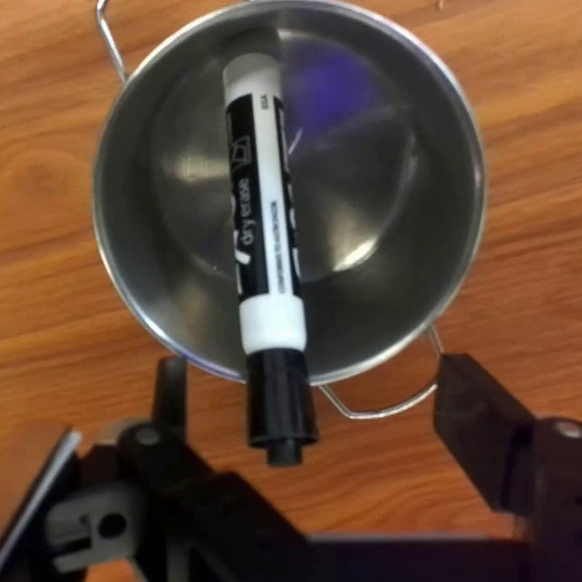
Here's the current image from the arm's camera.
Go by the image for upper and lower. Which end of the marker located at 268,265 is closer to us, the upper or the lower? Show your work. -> Ends: upper 252,53; lower 284,466
Axis, lower to upper (right, down, forward): x=-0.08, y=-0.94, z=0.33
Result: Lower
